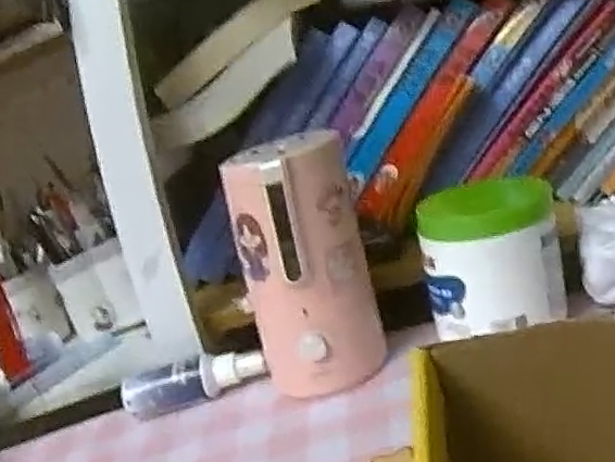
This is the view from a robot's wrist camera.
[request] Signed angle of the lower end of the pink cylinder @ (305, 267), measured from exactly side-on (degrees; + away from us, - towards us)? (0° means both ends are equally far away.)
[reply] 16
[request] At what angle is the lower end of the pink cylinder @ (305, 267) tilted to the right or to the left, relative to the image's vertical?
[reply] right by 14 deg
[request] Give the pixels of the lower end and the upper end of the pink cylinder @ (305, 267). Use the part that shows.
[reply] (339, 393) and (277, 139)
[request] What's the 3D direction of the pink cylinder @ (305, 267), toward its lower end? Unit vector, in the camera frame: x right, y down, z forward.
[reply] [0.25, 0.94, 0.23]
